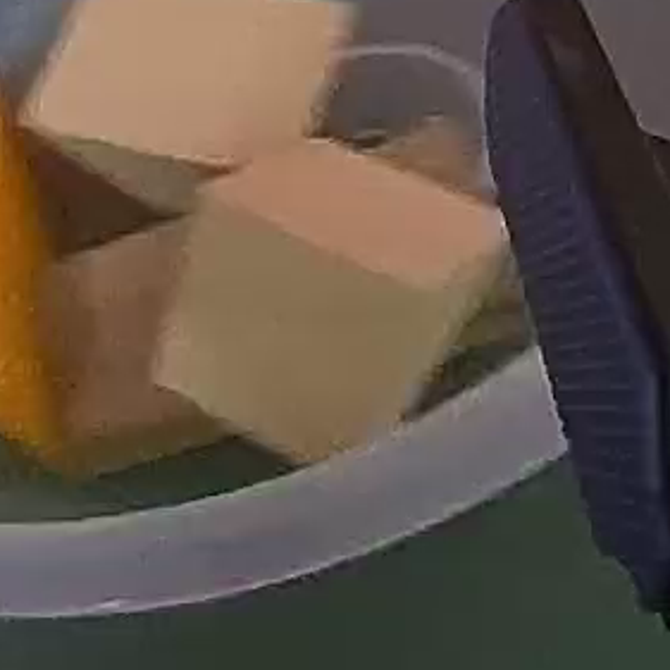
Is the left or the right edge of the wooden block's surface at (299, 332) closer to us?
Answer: Right.
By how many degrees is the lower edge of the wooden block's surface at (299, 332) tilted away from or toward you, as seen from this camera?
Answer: 16° away.
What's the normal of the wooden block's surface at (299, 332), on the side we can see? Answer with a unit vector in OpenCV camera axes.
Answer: (-0.44, 0.25, -0.86)
